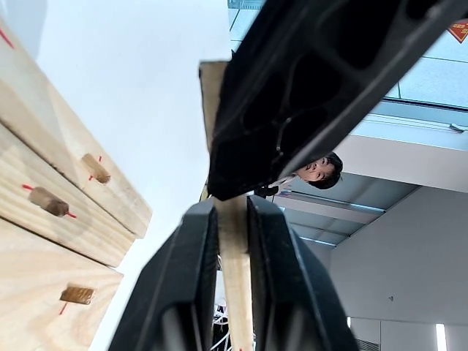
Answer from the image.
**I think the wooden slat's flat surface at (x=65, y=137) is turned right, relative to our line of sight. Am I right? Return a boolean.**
True

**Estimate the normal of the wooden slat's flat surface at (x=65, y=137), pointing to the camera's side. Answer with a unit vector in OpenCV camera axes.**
x=0.98, y=0.13, z=-0.16

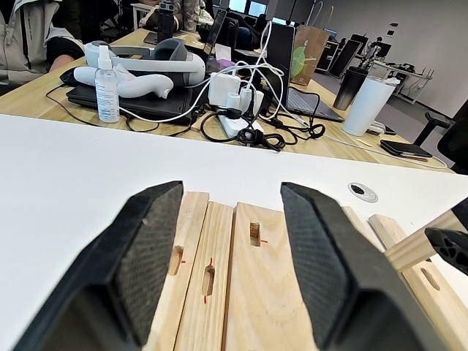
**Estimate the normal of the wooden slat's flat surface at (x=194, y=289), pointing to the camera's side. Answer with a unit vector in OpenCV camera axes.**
x=0.18, y=-0.79, z=-0.58

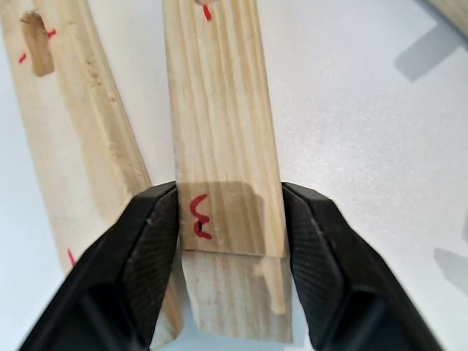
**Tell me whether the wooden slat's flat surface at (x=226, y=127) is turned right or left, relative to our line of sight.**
Left

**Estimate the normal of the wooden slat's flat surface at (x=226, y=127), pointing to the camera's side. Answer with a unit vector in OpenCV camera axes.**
x=-0.15, y=-0.11, z=-0.98

